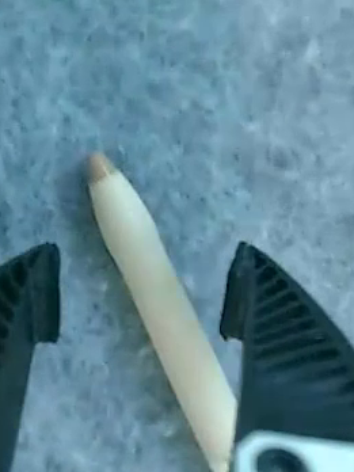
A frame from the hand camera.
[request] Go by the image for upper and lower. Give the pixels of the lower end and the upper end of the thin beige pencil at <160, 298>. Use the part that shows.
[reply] <236, 466> and <93, 154>
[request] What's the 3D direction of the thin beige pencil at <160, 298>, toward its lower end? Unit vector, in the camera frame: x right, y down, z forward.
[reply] [0.41, 0.90, 0.13]
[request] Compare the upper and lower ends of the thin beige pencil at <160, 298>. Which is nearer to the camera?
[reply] the upper end
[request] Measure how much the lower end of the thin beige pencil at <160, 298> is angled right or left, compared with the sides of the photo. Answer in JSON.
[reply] {"direction": "right", "degrees": 25}
